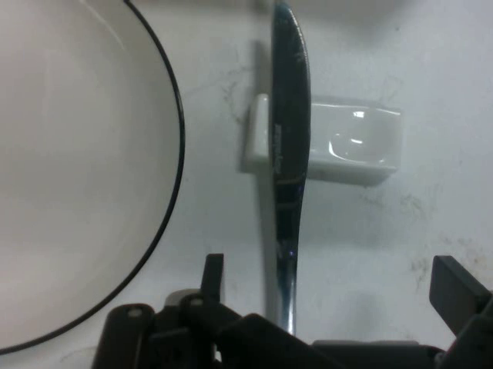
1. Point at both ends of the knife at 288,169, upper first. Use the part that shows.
292,1 and 285,333
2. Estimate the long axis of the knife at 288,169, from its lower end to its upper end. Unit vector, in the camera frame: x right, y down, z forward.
(0.01, -0.99, -0.11)
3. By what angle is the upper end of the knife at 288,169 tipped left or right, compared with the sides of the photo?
Right by 1°.
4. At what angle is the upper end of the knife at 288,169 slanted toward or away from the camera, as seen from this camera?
Toward by 5°.
